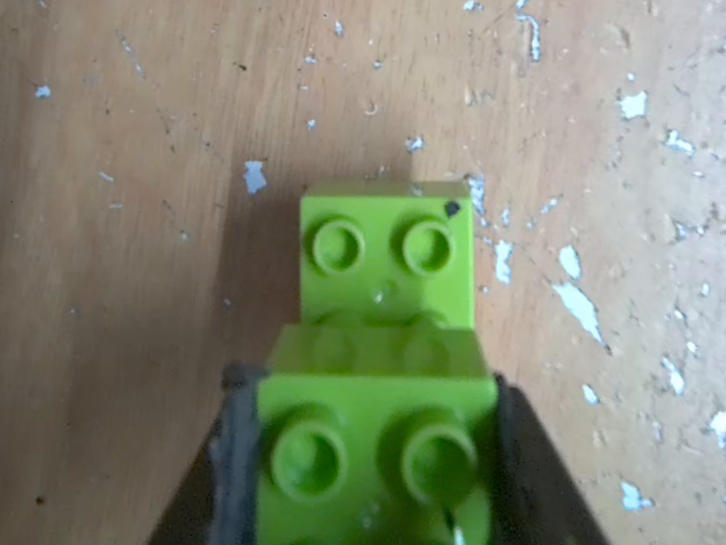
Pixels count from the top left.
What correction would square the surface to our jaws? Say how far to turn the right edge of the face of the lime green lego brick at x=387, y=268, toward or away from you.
Turn it away from me by 2°
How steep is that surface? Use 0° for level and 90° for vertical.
5°
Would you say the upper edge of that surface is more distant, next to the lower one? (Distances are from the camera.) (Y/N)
N
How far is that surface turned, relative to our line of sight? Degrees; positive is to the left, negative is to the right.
0
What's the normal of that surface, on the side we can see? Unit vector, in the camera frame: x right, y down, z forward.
x=-0.04, y=0.34, z=-0.94
